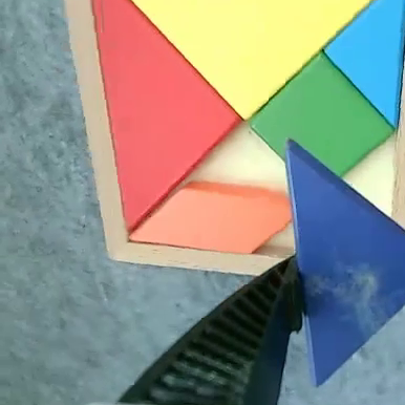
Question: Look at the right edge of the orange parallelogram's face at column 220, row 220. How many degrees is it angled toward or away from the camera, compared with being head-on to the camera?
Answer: 25° toward the camera

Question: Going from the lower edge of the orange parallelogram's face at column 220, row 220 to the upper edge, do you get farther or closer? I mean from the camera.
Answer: closer

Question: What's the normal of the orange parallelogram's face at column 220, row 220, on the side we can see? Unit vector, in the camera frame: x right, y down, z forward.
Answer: [-0.42, 0.36, -0.83]

